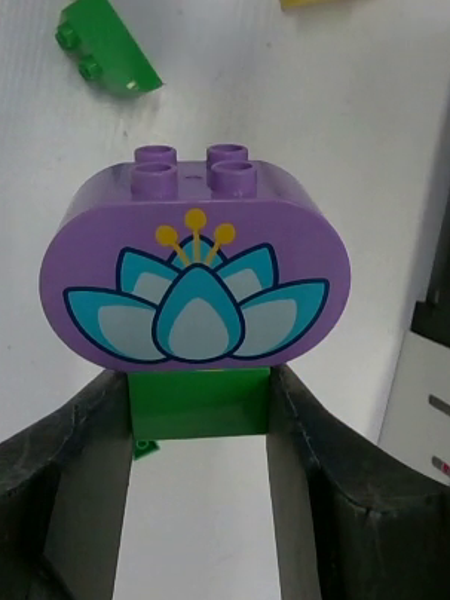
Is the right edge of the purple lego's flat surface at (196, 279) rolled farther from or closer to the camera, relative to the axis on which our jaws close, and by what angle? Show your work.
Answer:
Normal (right, down, forward): [0.10, 0.46, -0.88]
Line between the fingertips: [1.00, 0.00, -0.01]
Result: farther by 6°
